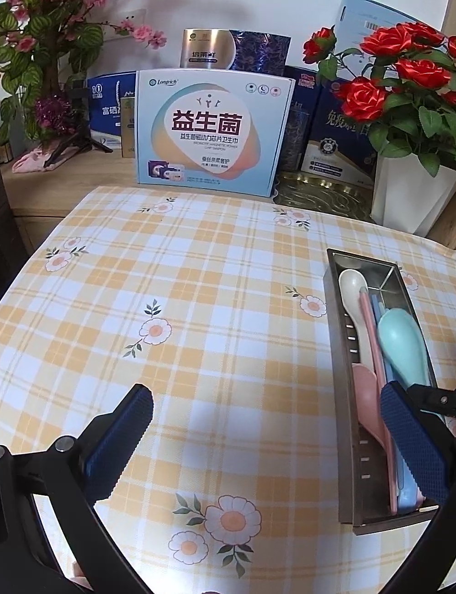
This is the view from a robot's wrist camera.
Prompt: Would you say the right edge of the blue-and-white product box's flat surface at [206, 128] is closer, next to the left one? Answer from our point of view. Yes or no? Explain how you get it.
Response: Normal (right, down, forward): x=-0.12, y=0.73, z=-0.67
Result: Yes

